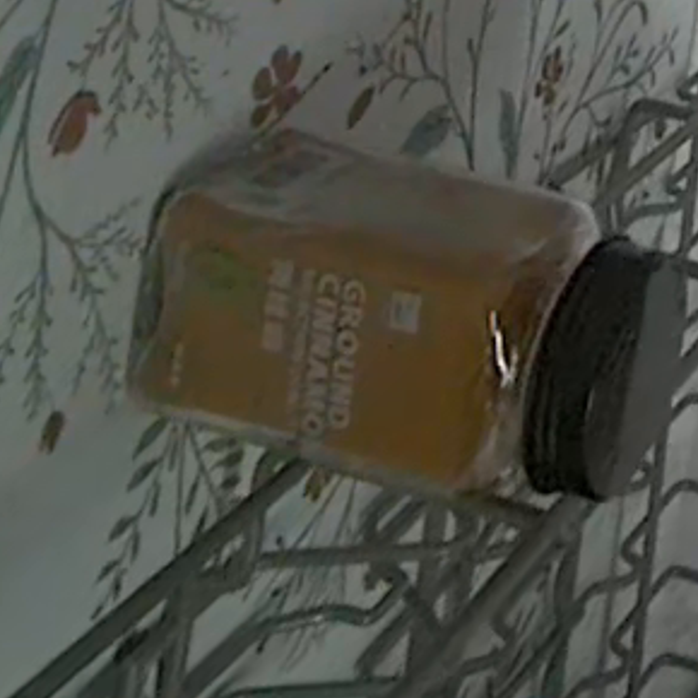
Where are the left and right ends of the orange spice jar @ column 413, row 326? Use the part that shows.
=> column 139, row 244 and column 671, row 403
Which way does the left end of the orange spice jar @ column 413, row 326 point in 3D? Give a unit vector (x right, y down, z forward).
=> [-0.85, -0.31, 0.43]
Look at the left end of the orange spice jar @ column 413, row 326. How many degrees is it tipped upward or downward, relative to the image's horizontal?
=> 17° up.
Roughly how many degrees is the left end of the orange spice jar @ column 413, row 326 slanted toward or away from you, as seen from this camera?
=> 25° away.
